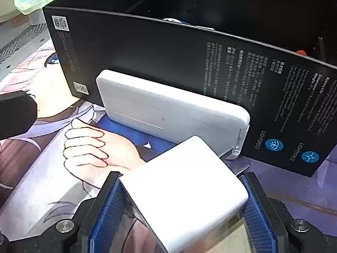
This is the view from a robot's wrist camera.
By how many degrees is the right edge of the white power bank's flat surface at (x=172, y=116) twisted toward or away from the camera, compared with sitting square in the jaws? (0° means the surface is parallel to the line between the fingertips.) 23 deg toward the camera
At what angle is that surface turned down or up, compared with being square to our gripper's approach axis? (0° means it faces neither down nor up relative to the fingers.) 32 deg down
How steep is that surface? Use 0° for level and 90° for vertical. 89 deg
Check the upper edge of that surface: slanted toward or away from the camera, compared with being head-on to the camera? toward the camera
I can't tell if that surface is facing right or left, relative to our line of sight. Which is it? left
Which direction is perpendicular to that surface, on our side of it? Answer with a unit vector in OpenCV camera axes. x=-0.42, y=0.69, z=-0.58
